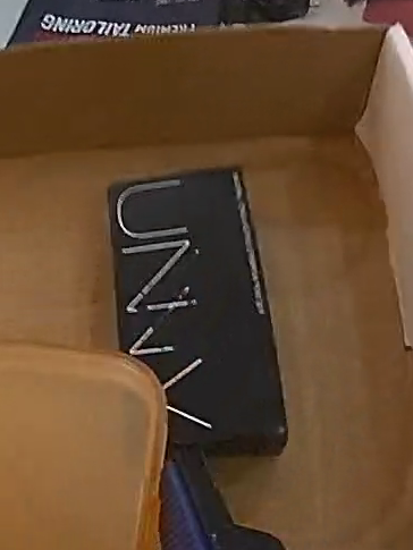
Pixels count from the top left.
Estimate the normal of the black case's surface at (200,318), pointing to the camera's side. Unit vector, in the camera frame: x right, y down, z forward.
(-0.04, -0.48, -0.88)
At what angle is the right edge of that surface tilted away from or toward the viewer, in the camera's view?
3 degrees toward.
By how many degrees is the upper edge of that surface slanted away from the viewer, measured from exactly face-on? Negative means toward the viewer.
25
